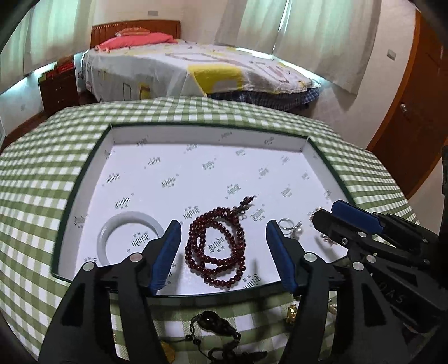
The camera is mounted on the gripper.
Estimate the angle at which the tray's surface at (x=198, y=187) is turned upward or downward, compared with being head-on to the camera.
upward by 40 deg
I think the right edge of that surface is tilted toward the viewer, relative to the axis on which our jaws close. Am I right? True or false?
false
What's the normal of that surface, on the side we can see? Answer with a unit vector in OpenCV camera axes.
(0.18, -0.67, -0.72)
